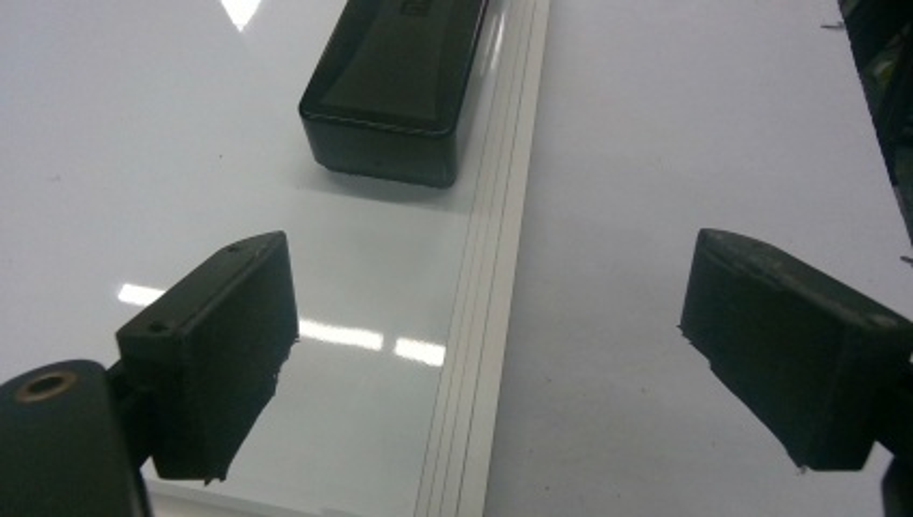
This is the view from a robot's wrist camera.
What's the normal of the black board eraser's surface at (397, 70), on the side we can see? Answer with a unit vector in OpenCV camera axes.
x=0.01, y=-0.40, z=-0.91
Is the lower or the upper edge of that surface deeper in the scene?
Upper
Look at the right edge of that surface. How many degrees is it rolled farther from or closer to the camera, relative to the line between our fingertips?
0°
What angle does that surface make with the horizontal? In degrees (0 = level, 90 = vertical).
3°
